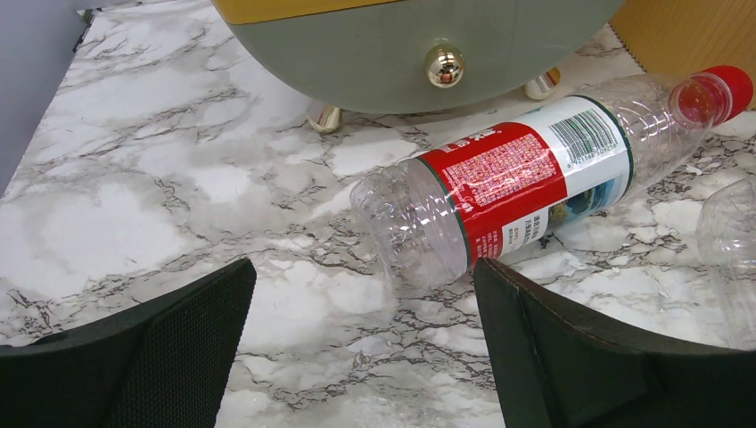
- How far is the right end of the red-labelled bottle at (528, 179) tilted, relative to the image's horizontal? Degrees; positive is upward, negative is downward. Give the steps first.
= Ends: right (751, 83); left (370, 248)
Result: 23
